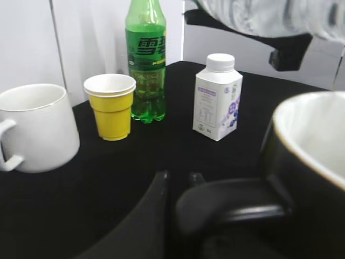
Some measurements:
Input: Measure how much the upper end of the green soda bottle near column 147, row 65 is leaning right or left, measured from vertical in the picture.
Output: Left by 4 deg
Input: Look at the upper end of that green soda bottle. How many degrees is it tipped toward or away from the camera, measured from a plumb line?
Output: Toward by 1 deg
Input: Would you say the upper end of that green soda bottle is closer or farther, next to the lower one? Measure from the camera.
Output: Closer
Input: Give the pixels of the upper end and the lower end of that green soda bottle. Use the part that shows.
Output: column 142, row 0 and column 151, row 123
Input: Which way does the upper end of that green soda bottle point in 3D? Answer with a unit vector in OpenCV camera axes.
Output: x=-0.02, y=-0.85, z=-0.53
